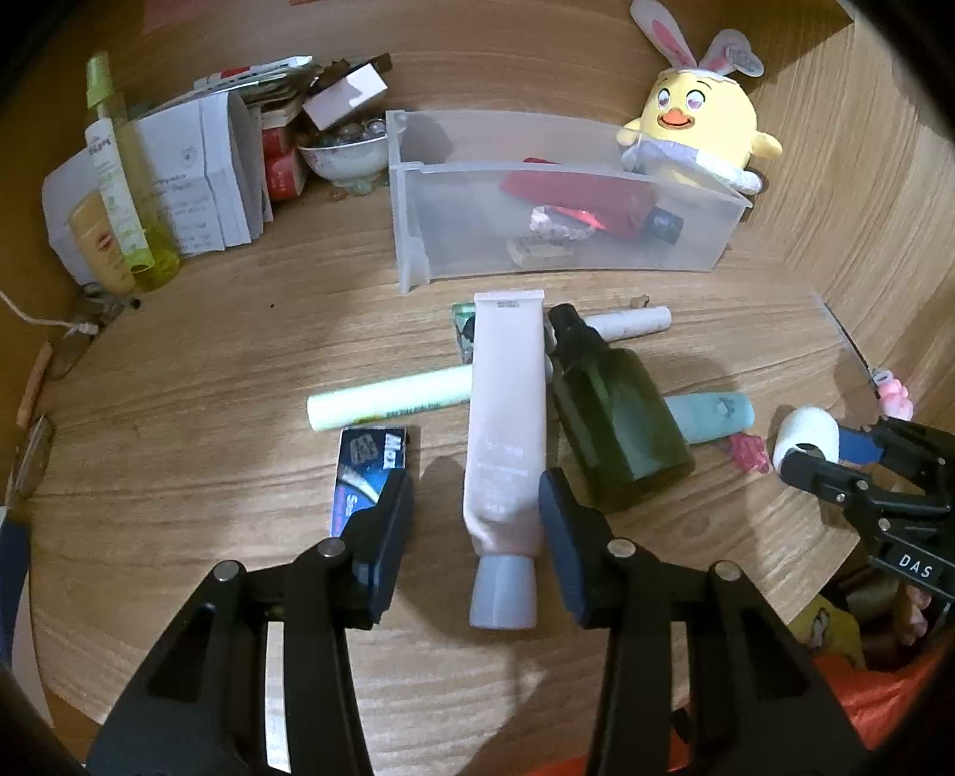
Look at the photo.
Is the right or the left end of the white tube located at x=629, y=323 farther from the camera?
The right end

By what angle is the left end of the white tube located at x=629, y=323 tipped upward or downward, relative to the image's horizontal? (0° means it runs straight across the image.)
Downward by 8°

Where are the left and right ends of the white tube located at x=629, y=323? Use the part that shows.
x=586, y=329 and x=672, y=318

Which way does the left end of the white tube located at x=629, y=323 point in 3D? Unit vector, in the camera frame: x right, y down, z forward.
x=-0.96, y=0.19, z=-0.22

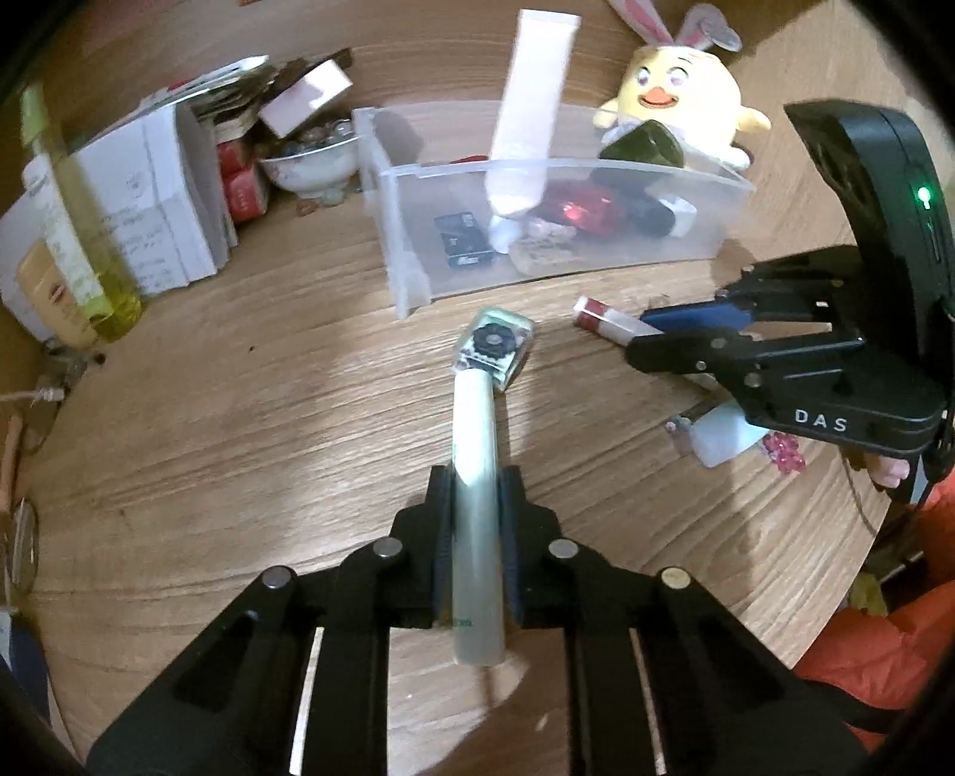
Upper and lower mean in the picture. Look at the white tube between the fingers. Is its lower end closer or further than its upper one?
Closer

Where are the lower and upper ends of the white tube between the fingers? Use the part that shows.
x=481, y=666 and x=471, y=369

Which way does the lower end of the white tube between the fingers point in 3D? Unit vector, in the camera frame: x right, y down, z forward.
x=0.03, y=0.83, z=-0.56

